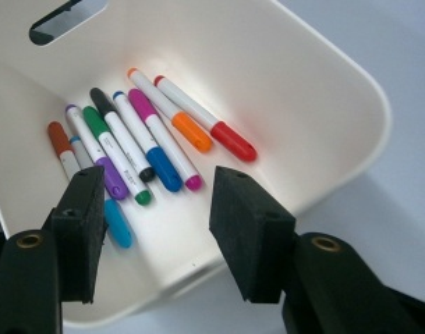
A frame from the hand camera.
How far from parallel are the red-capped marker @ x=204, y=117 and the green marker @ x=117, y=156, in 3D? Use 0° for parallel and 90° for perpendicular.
8°
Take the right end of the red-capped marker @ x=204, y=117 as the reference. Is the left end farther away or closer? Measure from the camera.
farther away
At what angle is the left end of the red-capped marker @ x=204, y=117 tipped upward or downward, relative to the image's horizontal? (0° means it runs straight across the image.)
up by 40°
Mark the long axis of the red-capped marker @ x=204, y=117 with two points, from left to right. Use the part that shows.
x=156, y=78 and x=254, y=159
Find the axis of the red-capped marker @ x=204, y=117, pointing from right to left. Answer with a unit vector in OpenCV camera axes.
x=-0.69, y=-0.66, z=0.31
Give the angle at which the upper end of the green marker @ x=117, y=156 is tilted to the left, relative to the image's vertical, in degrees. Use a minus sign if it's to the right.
32
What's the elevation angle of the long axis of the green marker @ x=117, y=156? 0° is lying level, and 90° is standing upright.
3°
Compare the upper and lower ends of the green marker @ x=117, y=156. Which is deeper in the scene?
upper
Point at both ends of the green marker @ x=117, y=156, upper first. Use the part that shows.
x=86, y=108 and x=147, y=204
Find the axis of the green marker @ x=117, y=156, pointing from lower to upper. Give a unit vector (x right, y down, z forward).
x=-0.59, y=-0.74, z=0.33
